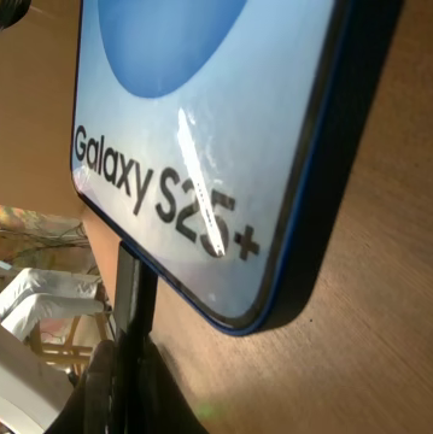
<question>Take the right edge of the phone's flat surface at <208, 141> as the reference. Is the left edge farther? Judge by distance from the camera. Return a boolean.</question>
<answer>true</answer>
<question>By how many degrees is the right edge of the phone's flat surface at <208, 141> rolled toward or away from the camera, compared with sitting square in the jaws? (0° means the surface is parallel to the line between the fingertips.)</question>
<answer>toward the camera by 57 deg</answer>
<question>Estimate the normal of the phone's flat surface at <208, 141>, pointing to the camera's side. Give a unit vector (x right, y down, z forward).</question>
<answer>(-0.72, 0.05, -0.69)</answer>
